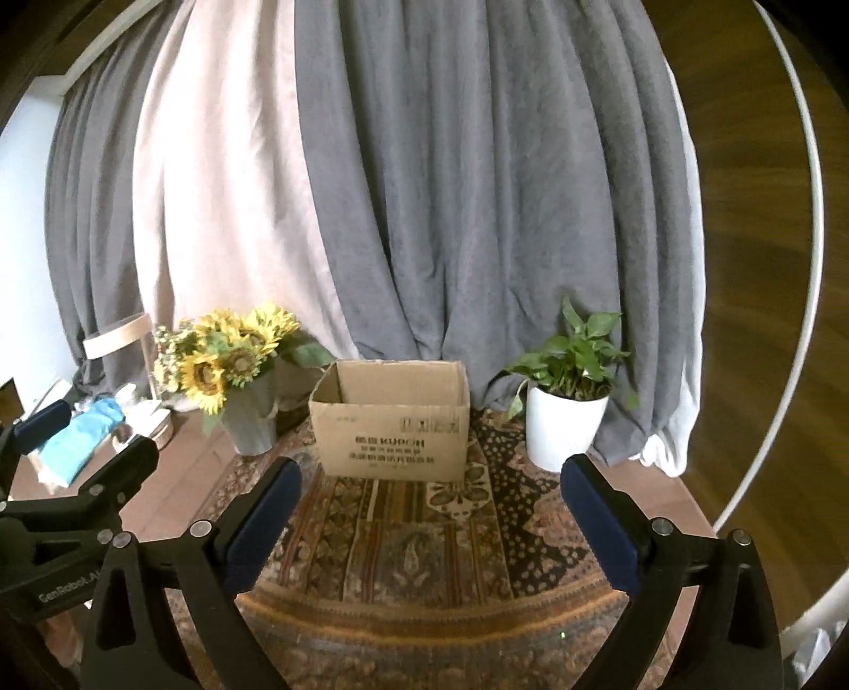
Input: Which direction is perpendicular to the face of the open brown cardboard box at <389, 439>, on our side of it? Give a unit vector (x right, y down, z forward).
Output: (-0.06, 0.40, -0.92)
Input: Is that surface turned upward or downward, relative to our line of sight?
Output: down
